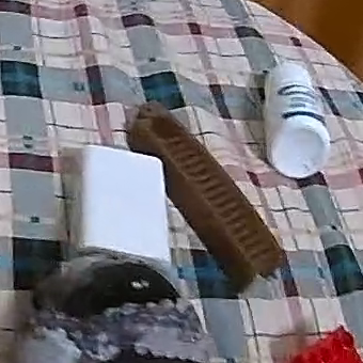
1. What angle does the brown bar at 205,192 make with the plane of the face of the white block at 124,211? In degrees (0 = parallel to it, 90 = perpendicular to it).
1 deg
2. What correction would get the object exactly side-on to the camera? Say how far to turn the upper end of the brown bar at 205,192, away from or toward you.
turn it toward me by 19 deg
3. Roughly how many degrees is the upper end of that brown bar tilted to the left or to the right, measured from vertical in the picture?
to the left by 35 deg
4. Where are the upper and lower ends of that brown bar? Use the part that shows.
140,105 and 263,281
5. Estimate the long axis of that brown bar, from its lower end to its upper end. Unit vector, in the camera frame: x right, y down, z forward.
(-0.58, -0.73, 0.35)
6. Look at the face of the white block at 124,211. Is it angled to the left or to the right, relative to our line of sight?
to the right
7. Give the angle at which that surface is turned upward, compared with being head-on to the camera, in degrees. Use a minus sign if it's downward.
39
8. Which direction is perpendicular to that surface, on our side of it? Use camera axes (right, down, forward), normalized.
(0.40, -0.63, -0.67)
